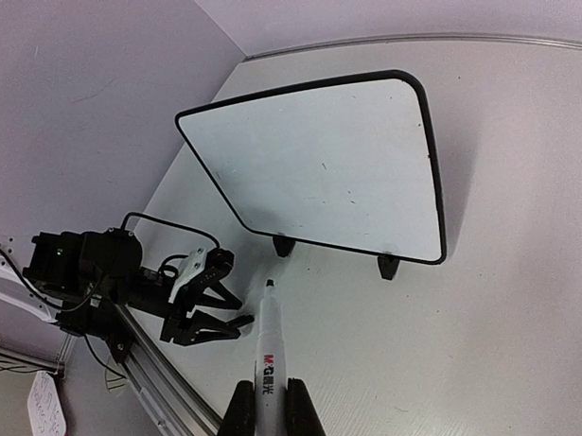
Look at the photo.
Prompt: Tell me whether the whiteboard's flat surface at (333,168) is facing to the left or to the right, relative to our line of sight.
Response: Left

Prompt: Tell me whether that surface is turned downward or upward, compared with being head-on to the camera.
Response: Down

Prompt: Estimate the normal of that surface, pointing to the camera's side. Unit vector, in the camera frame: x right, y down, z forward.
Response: [-0.49, 0.71, -0.51]

